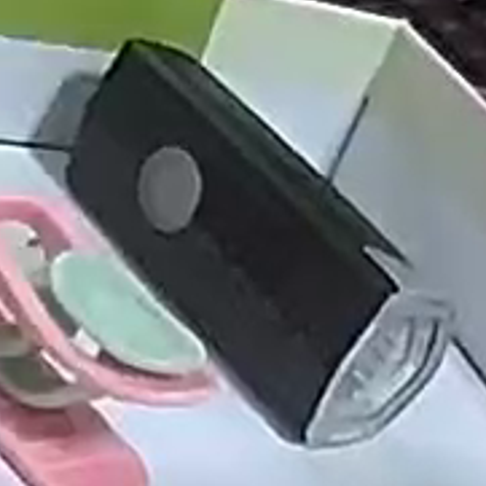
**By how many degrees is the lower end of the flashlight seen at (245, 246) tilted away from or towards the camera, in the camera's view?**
33 degrees towards.

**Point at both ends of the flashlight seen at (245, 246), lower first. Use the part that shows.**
(393, 422) and (90, 76)

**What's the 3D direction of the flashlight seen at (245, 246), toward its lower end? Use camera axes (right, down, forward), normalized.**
(0.55, 0.64, -0.53)

